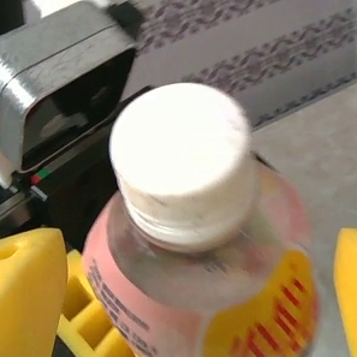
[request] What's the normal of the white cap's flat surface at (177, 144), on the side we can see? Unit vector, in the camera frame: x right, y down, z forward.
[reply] (-0.10, -0.42, -0.90)
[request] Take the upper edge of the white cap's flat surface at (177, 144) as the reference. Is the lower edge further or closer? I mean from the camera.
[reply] closer
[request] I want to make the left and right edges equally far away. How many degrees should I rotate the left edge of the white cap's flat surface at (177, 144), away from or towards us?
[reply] turn it 7° towards us
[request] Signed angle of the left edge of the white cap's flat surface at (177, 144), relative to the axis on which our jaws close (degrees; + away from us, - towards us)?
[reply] 4
